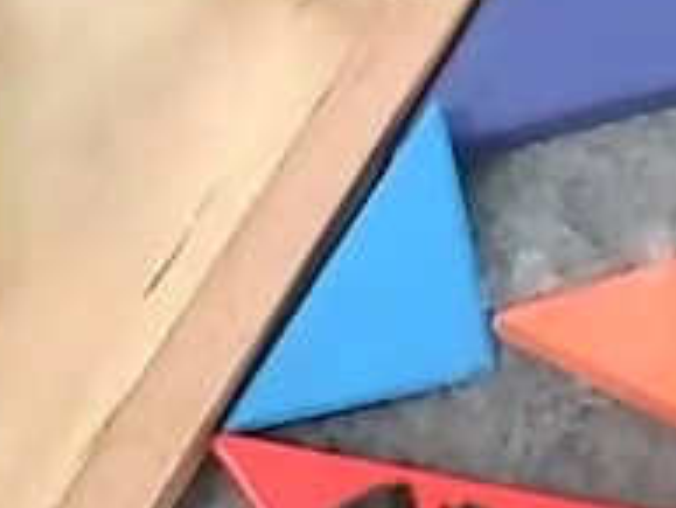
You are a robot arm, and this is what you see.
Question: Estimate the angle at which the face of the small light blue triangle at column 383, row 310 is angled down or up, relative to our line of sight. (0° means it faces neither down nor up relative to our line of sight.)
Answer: 5° up

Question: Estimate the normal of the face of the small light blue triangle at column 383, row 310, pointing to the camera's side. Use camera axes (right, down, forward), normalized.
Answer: [-0.02, -0.12, -0.99]

